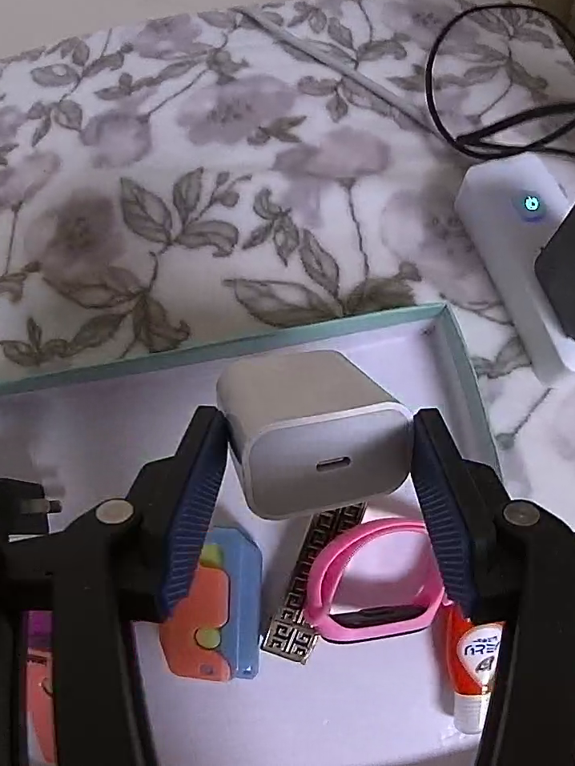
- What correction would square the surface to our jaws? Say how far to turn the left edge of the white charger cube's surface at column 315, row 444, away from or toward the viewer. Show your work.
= Normal (right, down, forward): (0.09, 0.35, -0.93)
Line between the fingertips: (1.00, 0.01, -0.04)
Result: Turn it away from the viewer by 8°.
